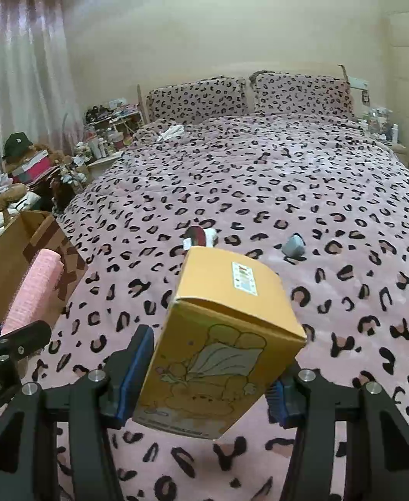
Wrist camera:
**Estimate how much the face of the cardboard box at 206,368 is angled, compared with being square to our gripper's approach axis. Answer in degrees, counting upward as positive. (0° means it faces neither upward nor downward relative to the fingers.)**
-9

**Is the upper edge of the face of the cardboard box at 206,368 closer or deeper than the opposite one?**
closer

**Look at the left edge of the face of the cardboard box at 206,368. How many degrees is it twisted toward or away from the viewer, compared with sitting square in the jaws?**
3 degrees away

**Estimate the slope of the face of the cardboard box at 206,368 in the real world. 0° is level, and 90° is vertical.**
69 degrees

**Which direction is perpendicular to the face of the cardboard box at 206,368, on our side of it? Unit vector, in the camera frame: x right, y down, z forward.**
x=-0.03, y=0.34, z=-0.94

